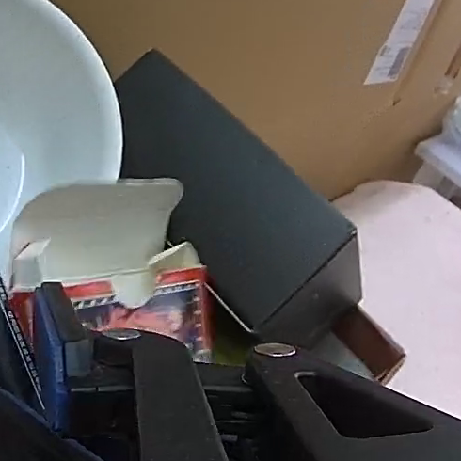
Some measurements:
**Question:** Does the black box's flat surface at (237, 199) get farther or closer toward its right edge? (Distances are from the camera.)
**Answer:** closer

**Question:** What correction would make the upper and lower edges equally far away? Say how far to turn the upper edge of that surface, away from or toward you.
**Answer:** turn it toward me by 20 degrees

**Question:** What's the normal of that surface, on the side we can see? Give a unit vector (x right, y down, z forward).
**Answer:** [-0.18, -0.30, -0.94]

